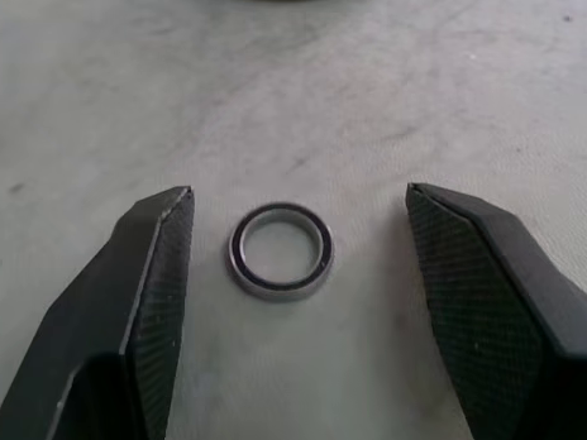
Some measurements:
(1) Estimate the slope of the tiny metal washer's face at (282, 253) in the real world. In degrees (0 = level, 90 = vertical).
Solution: 1 degree
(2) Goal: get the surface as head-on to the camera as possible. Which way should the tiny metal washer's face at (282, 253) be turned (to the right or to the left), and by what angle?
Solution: turn it left by 1 degree
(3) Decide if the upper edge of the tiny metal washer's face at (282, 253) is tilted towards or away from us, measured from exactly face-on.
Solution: away
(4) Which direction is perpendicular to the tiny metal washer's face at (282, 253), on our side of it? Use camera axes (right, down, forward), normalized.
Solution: (0.03, -0.52, -0.85)
